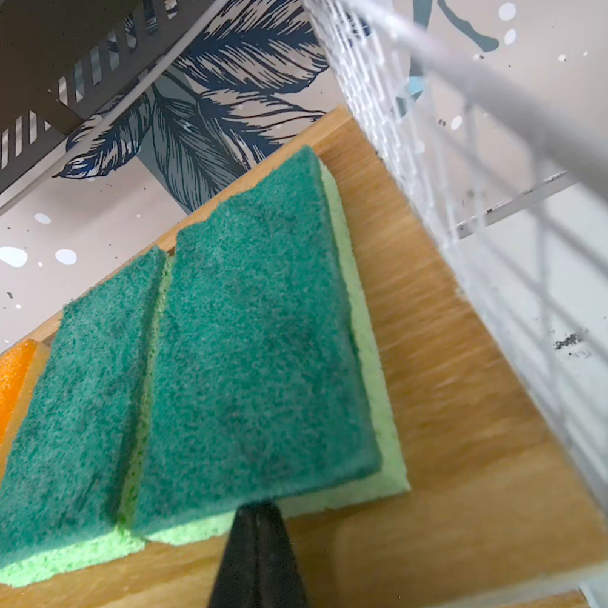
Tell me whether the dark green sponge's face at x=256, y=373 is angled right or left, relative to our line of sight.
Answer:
left
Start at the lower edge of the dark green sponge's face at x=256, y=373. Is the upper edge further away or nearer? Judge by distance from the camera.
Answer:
further away
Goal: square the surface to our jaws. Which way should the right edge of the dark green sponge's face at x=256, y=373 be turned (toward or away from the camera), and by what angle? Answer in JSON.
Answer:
{"turn": "away", "degrees": 33}
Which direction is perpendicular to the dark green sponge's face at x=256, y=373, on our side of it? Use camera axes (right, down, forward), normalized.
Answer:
x=-0.46, y=-0.53, z=-0.71
